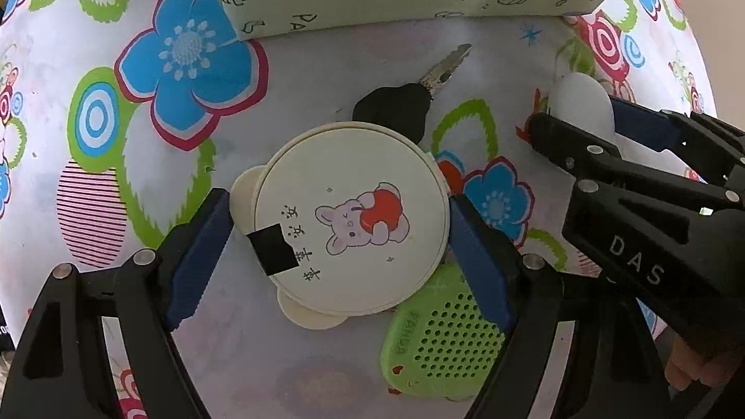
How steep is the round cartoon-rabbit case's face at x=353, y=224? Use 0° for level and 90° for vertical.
2 deg
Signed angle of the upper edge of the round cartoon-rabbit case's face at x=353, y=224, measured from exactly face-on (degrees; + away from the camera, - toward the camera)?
-6
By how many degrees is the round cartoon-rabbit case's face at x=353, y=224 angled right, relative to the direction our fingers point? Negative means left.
-2
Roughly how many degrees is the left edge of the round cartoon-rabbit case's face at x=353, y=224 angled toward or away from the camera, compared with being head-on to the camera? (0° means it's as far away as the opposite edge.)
toward by 2 deg
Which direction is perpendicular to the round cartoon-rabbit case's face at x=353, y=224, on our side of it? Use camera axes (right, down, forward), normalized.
(0.10, 0.06, -0.99)
